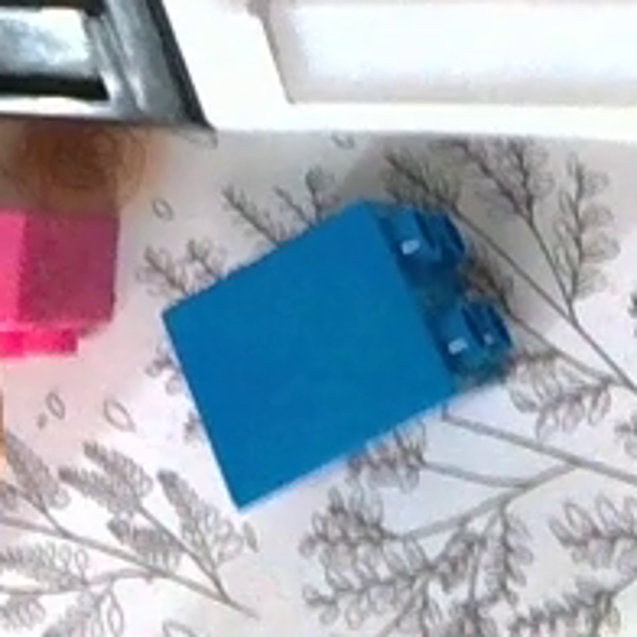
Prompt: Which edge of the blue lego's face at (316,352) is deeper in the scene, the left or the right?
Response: Left

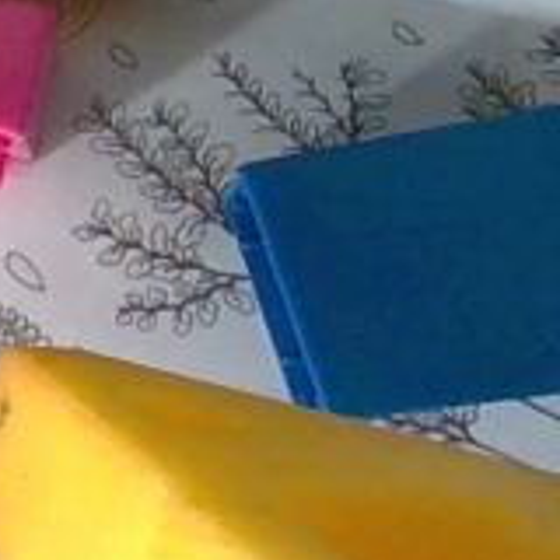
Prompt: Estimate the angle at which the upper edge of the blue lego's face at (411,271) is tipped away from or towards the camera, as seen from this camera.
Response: Away by 5°

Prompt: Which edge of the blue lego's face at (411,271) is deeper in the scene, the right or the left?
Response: Right

